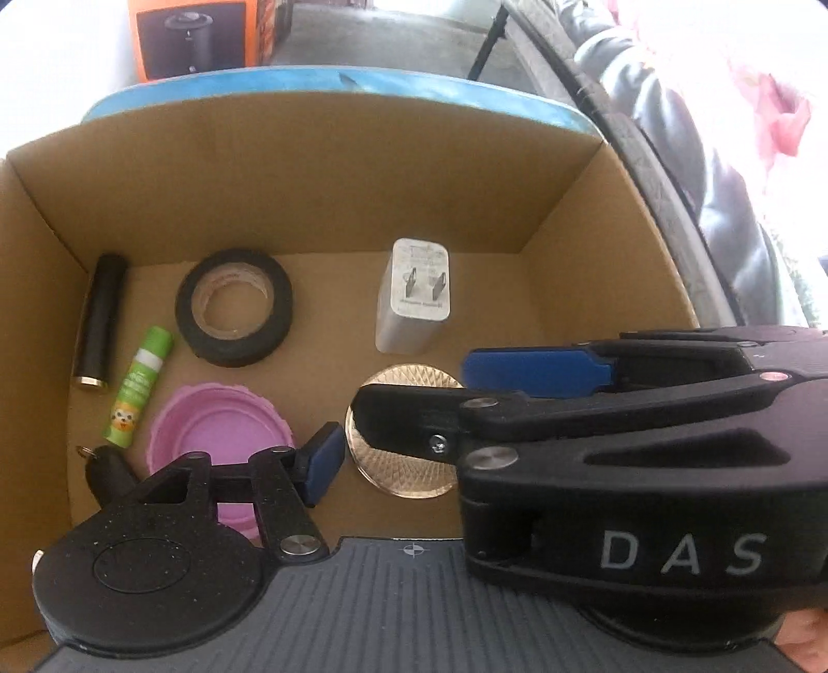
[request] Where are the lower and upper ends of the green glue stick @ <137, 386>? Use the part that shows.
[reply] <113, 445> and <164, 328>
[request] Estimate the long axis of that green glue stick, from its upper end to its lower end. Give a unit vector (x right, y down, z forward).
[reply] [-0.28, 0.86, -0.42]
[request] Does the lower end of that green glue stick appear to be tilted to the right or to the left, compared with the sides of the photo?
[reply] Left.
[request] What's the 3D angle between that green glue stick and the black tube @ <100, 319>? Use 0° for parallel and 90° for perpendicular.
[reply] 23°.
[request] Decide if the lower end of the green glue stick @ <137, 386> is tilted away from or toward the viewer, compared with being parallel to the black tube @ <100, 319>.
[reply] Away.
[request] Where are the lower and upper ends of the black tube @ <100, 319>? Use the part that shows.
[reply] <90, 387> and <116, 252>
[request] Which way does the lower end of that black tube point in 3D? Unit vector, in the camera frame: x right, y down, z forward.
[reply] [0.11, 0.93, -0.36]
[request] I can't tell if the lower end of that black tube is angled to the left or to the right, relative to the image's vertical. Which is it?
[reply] Left.
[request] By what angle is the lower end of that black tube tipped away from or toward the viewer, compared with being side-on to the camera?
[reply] 22° toward.
